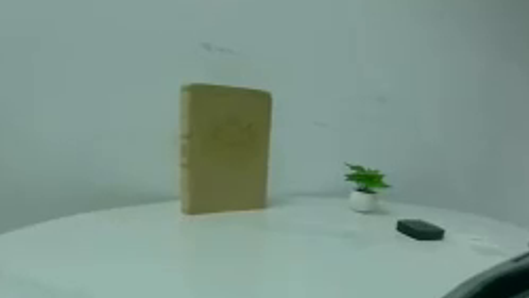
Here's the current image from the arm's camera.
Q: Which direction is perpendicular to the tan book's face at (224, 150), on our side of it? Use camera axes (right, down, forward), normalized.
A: x=0.47, y=0.09, z=-0.88
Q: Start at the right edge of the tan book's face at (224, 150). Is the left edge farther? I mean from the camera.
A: No
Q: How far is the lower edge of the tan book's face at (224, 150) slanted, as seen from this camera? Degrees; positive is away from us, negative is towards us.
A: 5
